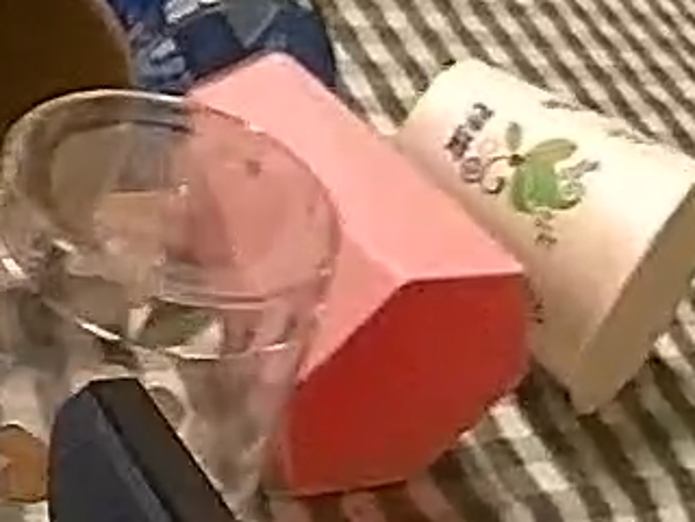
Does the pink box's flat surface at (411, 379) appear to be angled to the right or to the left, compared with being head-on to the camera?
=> To the right.
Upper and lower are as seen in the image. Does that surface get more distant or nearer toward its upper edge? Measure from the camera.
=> Nearer.
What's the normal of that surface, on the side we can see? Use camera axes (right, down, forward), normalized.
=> [0.46, 0.60, -0.66]
